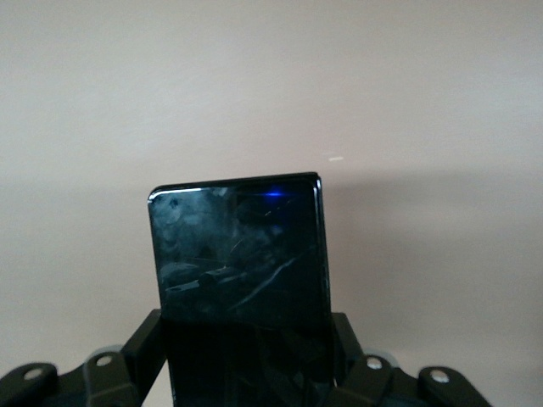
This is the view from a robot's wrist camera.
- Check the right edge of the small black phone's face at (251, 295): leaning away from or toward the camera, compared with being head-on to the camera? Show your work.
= Normal (right, down, forward): [-0.12, 0.08, -0.99]
Result: toward
